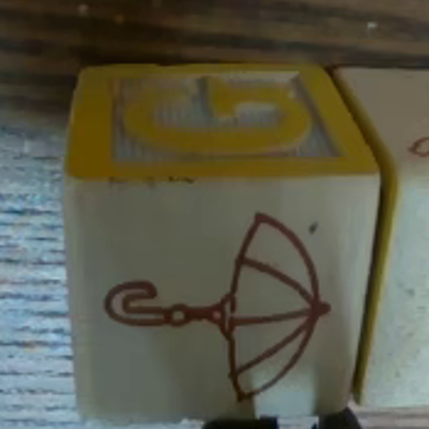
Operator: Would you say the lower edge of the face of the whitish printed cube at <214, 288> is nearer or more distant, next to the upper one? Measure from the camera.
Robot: more distant
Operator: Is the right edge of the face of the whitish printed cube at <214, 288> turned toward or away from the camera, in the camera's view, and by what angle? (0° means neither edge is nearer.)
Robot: 3 degrees away from the camera
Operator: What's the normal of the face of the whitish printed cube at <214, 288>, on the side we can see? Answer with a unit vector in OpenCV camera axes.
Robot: x=0.05, y=0.47, z=-0.88
